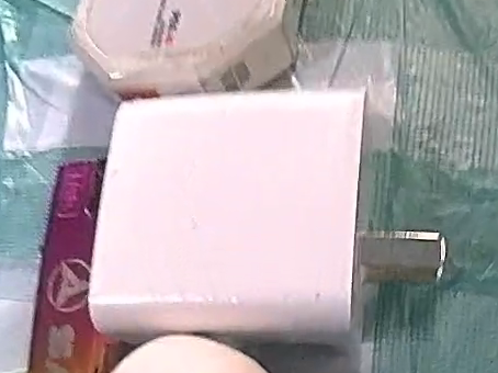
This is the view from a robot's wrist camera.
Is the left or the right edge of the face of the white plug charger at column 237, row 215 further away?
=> left
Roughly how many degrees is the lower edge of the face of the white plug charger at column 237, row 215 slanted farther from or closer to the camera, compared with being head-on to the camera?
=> 19° closer
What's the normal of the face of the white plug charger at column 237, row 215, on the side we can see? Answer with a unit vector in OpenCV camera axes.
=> x=-0.24, y=-0.36, z=-0.90
